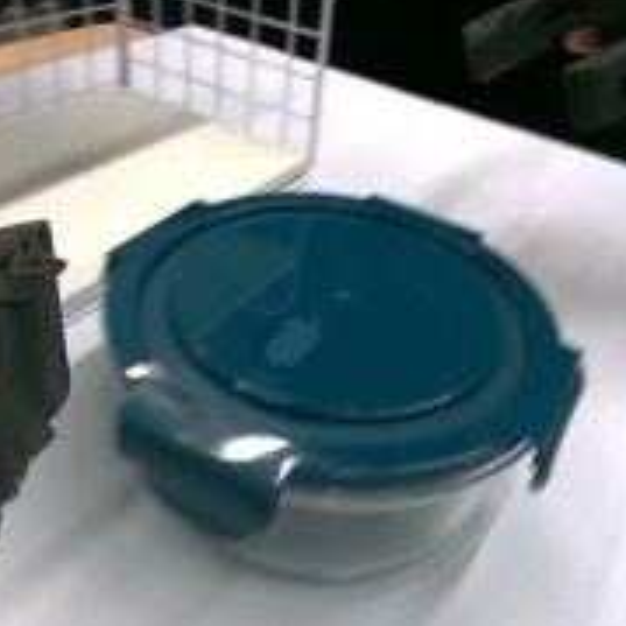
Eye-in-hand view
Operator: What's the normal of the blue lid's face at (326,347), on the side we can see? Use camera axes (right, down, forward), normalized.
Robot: [0.11, -0.78, -0.61]
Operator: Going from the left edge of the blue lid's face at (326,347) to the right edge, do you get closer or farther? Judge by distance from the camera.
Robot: farther
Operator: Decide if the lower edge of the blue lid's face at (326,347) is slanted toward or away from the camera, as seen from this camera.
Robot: toward the camera
